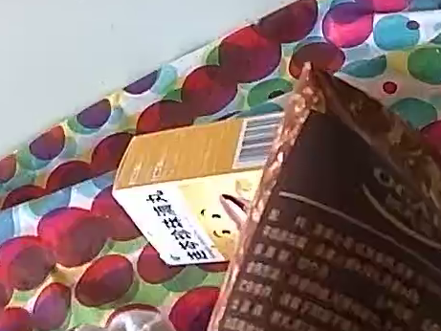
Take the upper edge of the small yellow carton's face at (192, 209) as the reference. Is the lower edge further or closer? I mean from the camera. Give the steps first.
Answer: Normal (right, down, forward): [-0.18, 0.72, -0.67]
Result: further
